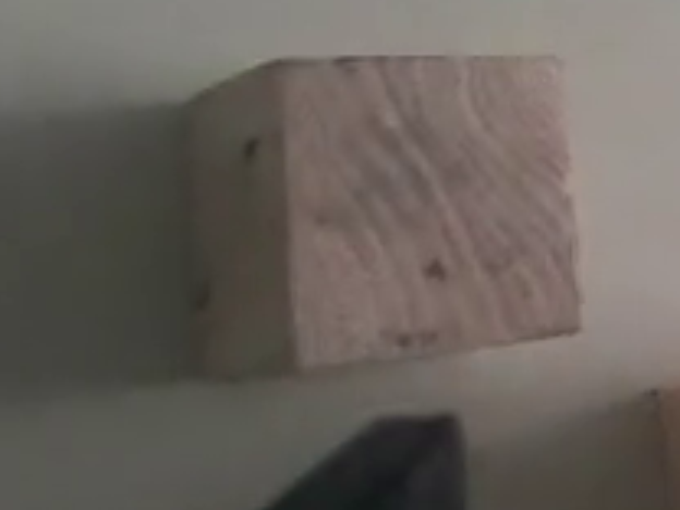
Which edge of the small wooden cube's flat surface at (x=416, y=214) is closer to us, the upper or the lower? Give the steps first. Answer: Normal (right, down, forward): [0.36, -0.12, -0.93]
Result: The lower edge
